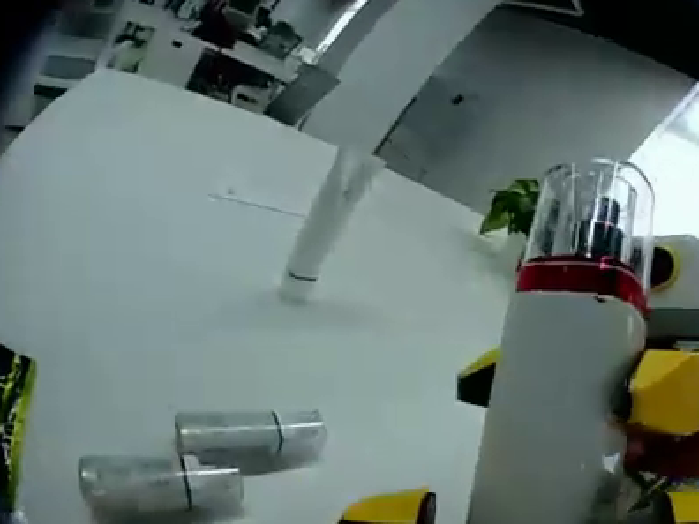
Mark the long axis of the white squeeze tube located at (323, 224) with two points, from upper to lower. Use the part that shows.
(364, 149) and (290, 303)

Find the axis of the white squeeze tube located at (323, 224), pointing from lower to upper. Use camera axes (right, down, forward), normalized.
(0.42, -0.81, -0.40)

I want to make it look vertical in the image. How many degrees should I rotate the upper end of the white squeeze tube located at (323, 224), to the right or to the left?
turn it left by 26 degrees

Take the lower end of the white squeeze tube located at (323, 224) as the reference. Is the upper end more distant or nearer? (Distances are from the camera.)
nearer

